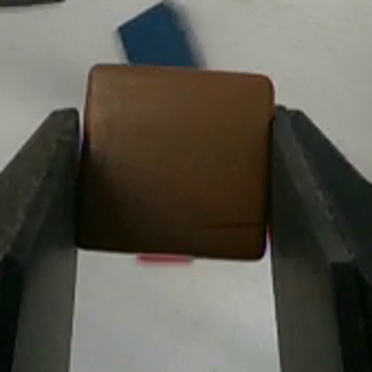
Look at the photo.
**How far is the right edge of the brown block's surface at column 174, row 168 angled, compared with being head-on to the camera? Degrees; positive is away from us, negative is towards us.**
0

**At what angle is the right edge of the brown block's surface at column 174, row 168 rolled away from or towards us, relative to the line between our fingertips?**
2° away from us

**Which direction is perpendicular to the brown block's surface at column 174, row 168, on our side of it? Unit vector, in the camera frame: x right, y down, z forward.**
x=0.02, y=0.02, z=-1.00

